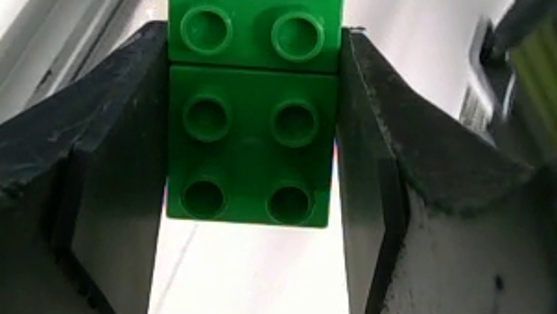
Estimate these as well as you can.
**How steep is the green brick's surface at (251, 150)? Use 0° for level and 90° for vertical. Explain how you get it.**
Normal (right, down, forward): [-0.01, 0.44, -0.90]
Up: [0.79, 0.09, -0.61]
Result: 55°

